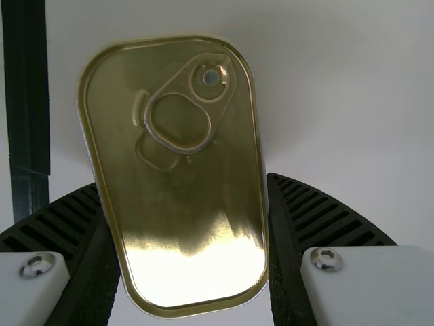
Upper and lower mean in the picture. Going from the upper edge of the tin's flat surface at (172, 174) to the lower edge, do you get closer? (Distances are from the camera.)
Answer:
No
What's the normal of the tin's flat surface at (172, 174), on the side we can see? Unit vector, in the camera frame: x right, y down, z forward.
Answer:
x=0.12, y=0.17, z=-0.98
